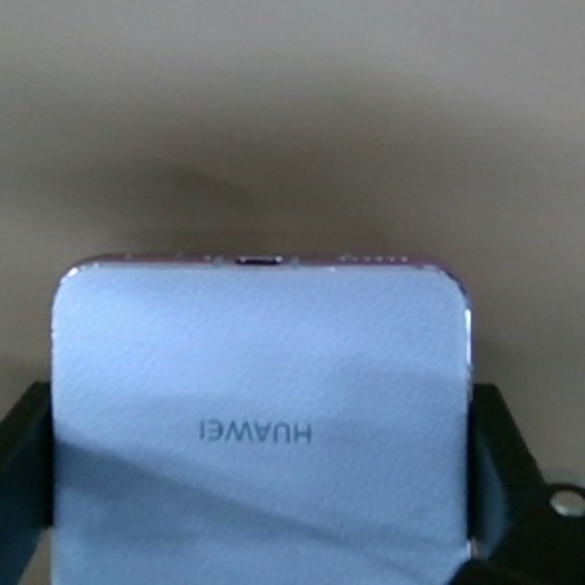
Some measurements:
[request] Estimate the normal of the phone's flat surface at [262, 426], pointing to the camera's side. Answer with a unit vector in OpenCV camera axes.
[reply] [-0.06, 0.15, -0.99]
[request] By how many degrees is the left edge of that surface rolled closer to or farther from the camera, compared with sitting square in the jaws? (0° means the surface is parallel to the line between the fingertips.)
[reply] Farther from the camera by 2 deg
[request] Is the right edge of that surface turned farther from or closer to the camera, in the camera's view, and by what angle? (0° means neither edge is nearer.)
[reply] Closer to the camera by 6 deg
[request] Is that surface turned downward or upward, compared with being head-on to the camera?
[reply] Downward
